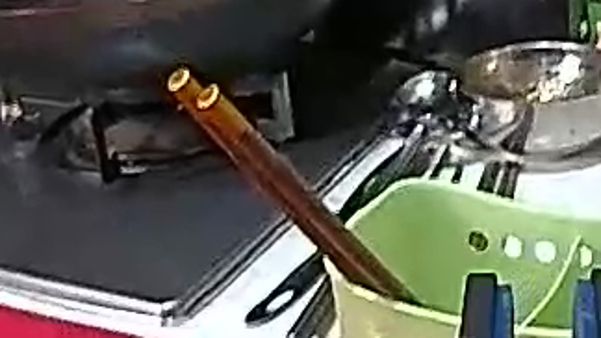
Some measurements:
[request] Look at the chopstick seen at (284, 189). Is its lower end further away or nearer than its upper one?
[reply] further away
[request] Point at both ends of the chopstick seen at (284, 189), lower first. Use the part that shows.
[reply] (399, 306) and (173, 69)
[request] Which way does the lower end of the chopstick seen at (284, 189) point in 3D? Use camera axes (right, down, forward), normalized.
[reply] x=0.52, y=0.56, z=0.64
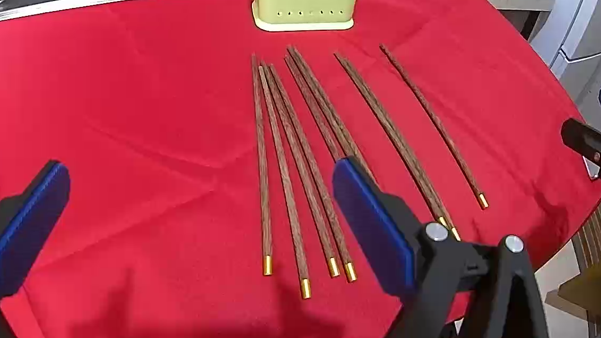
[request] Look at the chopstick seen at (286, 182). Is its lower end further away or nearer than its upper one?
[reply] nearer
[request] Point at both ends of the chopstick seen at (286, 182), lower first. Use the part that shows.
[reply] (306, 298) and (260, 65)
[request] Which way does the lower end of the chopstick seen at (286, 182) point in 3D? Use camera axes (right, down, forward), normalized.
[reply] x=0.22, y=0.86, z=-0.46
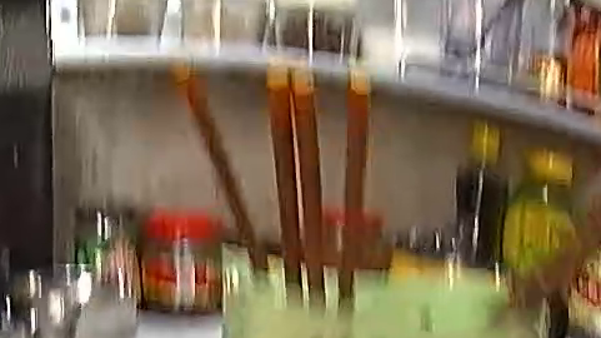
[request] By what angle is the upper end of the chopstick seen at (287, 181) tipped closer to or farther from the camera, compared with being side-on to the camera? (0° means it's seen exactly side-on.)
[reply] 37° closer to the camera
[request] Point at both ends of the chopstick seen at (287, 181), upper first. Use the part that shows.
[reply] (275, 65) and (295, 299)
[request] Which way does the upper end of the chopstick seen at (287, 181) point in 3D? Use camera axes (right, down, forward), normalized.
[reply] x=-0.03, y=-0.82, z=-0.57
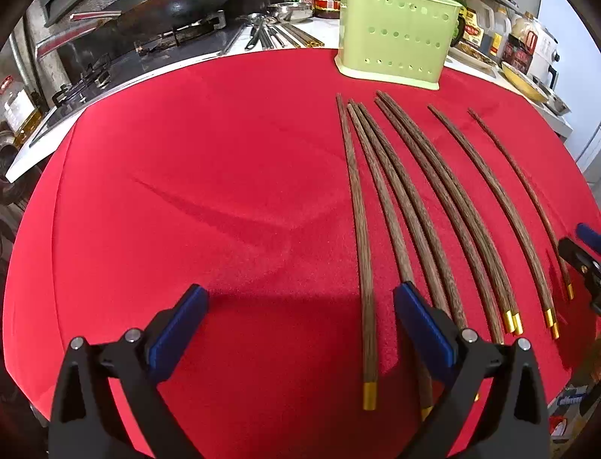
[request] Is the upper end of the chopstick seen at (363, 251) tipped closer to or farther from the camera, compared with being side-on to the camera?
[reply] farther from the camera
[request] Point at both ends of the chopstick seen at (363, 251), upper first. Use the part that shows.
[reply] (337, 93) and (369, 410)
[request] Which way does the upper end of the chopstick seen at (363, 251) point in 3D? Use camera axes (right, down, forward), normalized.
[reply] x=0.02, y=-0.88, z=0.47
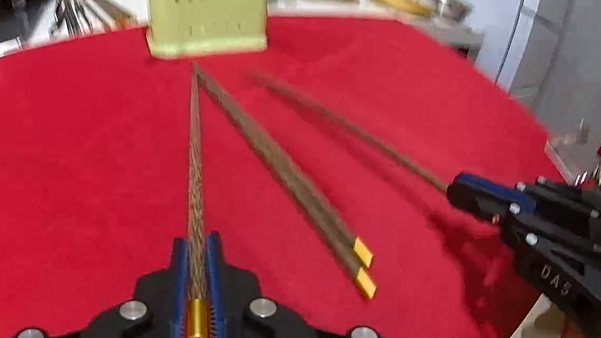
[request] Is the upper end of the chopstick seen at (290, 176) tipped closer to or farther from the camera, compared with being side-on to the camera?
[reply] farther from the camera
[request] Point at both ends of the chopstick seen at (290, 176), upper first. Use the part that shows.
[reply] (193, 66) and (379, 291)
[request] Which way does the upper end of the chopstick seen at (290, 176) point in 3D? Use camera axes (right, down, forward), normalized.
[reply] x=-0.57, y=-0.64, z=0.51
